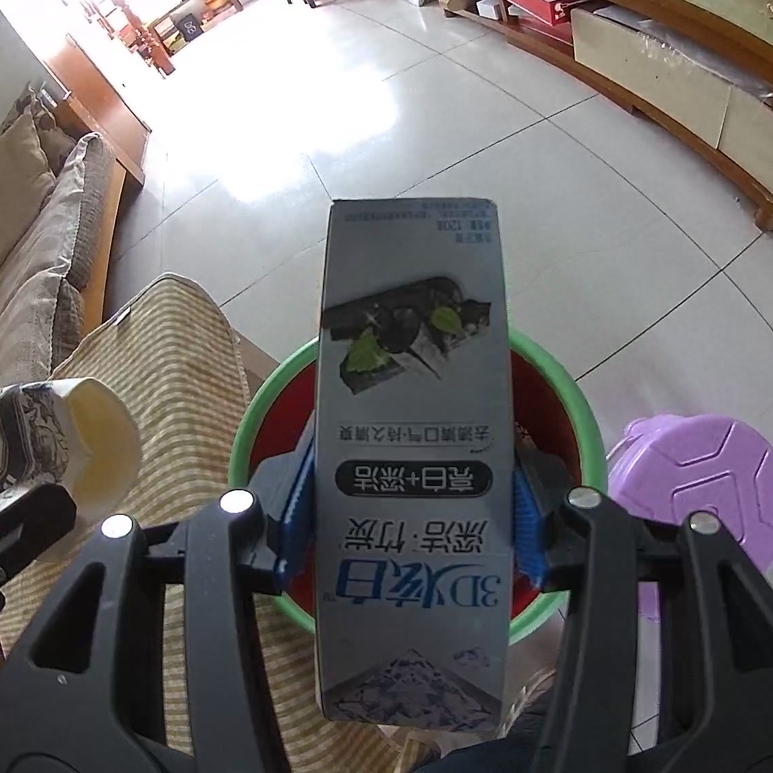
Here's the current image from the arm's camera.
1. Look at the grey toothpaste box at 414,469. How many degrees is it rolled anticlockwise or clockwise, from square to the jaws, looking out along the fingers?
Clockwise by 1°.
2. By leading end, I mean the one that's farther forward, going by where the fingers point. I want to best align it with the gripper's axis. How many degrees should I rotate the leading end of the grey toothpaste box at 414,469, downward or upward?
Turn it down by 55°.
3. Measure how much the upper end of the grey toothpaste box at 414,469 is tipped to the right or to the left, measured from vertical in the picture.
Right by 1°.
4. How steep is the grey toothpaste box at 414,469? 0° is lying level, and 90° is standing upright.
9°.
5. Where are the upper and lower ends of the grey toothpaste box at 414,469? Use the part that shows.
417,198 and 409,733
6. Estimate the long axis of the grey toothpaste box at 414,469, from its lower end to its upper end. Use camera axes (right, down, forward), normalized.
x=0.03, y=-0.98, z=0.17
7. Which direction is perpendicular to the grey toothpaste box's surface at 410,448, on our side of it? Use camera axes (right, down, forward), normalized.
x=-0.12, y=-0.17, z=-0.98
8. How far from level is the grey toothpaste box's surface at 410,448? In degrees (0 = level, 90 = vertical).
17°.
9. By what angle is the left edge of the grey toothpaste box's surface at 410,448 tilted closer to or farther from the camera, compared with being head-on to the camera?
Farther by 4°.
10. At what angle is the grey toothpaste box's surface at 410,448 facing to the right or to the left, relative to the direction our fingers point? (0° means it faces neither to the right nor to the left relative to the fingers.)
Left by 5°.
